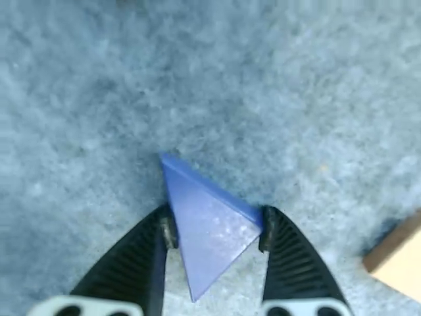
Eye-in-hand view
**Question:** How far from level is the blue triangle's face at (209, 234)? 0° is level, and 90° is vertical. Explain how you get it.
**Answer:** Normal (right, down, forward): x=-0.03, y=0.30, z=-0.95
Up: x=0.02, y=0.37, z=-0.93
Result: 5°

